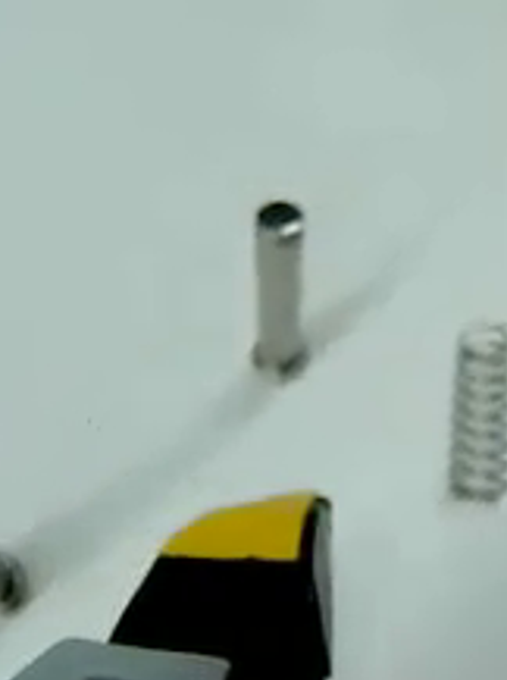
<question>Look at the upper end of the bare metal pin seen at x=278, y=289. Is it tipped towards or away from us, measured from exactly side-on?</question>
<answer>towards</answer>
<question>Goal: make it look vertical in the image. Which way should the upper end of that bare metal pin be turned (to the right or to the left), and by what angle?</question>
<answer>0 degrees</answer>
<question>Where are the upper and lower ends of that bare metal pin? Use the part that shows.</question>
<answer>x=280, y=201 and x=279, y=377</answer>
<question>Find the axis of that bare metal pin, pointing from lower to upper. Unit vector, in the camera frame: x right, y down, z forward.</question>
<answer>x=-0.03, y=-0.58, z=-0.81</answer>
